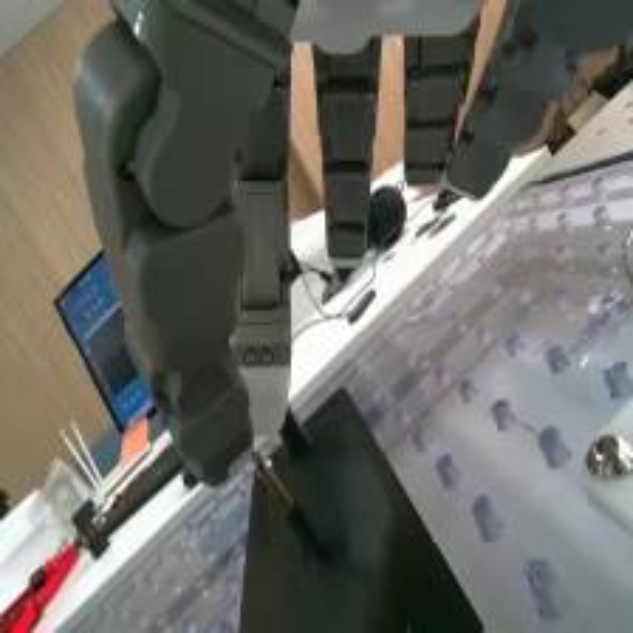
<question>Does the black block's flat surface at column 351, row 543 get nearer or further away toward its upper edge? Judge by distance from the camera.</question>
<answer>further away</answer>
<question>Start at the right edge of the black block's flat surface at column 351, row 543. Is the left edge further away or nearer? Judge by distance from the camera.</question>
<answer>further away</answer>
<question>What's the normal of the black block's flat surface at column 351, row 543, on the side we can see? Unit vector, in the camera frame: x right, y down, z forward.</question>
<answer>x=-0.58, y=-0.80, z=-0.15</answer>
